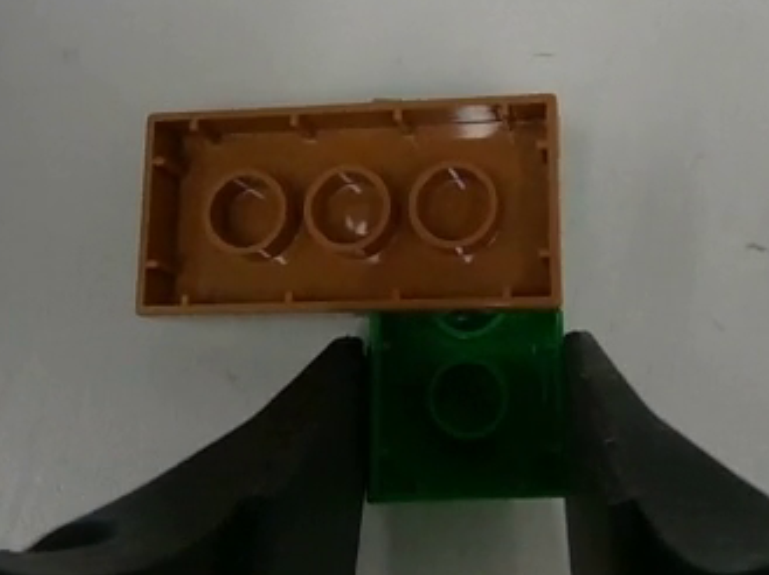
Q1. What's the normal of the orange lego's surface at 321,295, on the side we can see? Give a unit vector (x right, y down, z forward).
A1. x=-0.04, y=-0.20, z=-0.98

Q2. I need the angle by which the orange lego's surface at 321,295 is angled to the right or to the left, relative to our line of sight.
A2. 6° to the left

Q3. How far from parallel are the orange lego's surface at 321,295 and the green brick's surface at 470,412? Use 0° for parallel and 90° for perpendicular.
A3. 3°

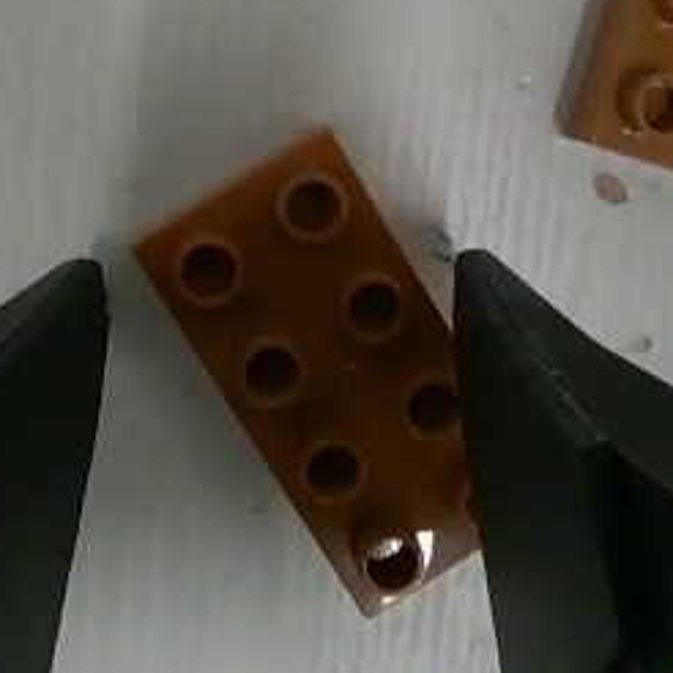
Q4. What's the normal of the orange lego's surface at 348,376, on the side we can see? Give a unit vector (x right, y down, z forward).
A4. x=0.08, y=0.24, z=-0.97

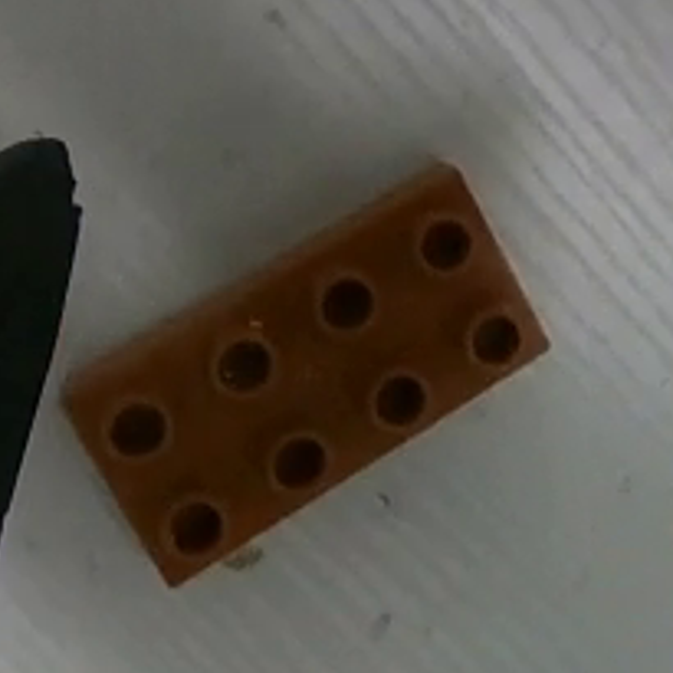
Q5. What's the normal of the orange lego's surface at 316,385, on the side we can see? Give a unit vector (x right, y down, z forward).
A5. x=0.16, y=0.23, z=-0.96

